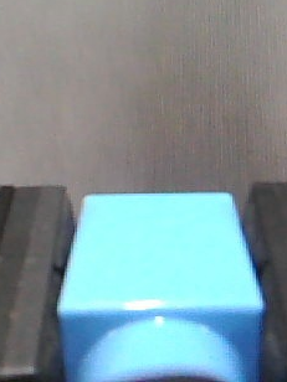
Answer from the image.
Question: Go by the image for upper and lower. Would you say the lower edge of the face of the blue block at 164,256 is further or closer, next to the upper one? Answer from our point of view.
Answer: Closer.

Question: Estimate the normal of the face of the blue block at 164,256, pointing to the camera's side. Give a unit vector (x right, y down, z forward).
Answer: (-0.02, -0.84, -0.55)

